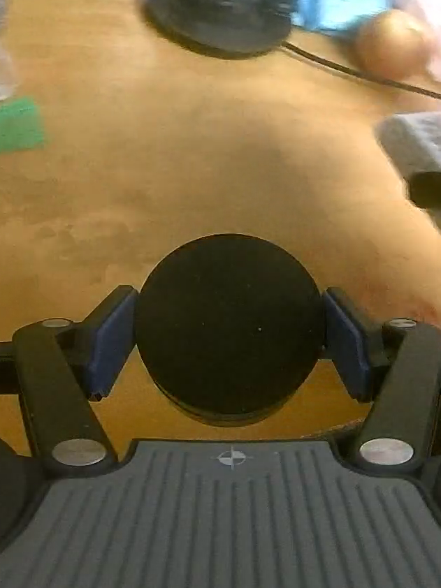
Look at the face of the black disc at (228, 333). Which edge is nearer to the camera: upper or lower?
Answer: lower
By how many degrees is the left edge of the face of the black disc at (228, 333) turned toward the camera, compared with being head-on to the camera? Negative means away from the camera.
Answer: 3
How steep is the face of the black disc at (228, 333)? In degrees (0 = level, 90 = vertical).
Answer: 14°
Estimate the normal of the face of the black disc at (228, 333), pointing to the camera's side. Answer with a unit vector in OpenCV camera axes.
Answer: [0.04, -0.35, -0.93]
